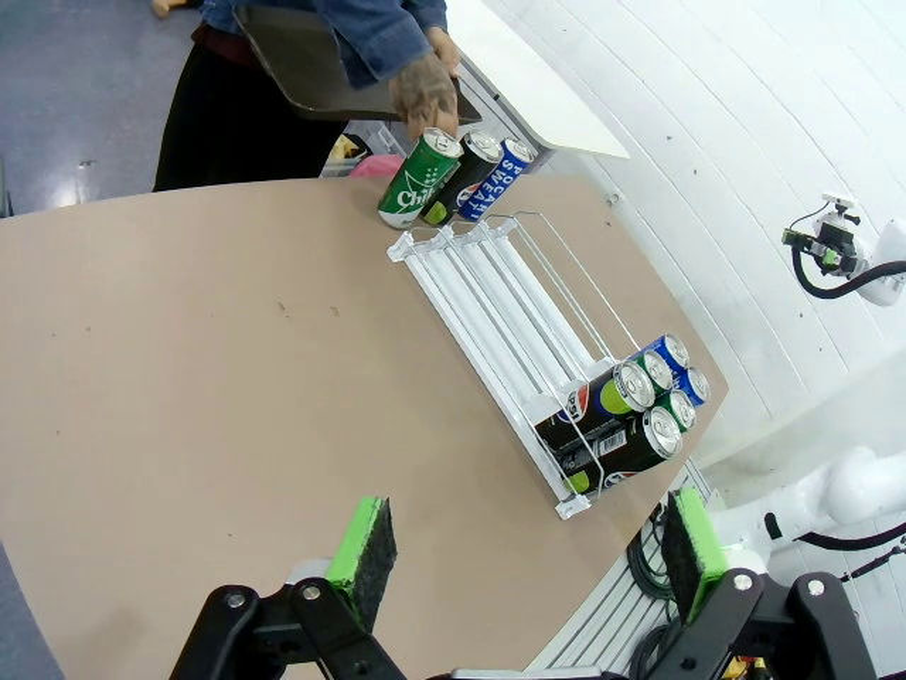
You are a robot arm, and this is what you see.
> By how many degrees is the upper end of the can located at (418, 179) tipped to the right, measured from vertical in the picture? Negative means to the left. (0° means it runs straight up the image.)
35
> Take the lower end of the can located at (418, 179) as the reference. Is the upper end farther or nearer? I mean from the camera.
nearer
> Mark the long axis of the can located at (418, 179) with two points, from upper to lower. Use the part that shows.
(449, 134) and (387, 223)
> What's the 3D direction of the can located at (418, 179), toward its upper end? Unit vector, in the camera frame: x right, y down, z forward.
x=0.52, y=-0.52, z=-0.67
